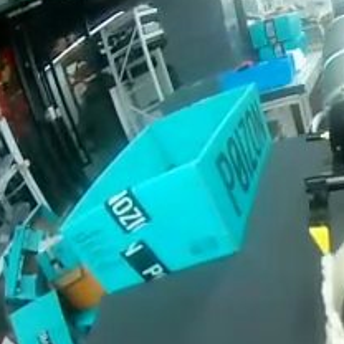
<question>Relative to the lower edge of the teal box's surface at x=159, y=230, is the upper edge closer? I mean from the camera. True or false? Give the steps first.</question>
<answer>Normal (right, down, forward): (-0.30, 0.47, -0.83)
Result: True</answer>
